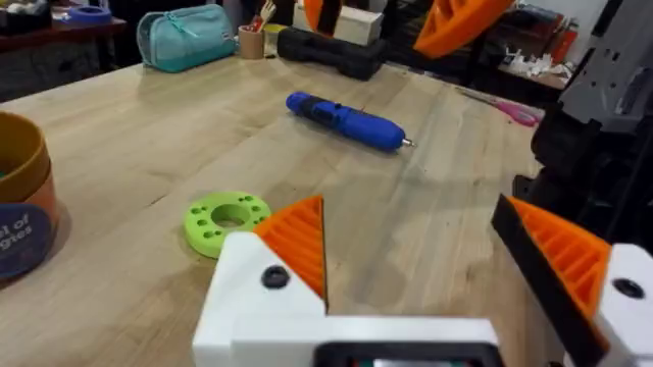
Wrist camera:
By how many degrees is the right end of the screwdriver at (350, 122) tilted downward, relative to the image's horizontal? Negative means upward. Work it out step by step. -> Ends: right (415, 146); left (286, 99)
Result: 20
